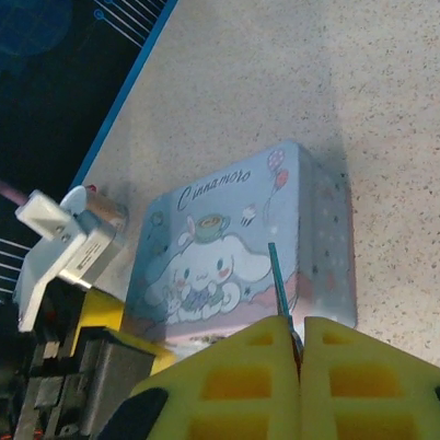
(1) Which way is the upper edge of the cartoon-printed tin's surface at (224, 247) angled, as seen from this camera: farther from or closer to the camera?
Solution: Farther.
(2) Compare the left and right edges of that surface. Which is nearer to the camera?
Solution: Right.
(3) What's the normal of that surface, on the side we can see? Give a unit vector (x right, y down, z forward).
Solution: [-0.70, -0.37, -0.61]
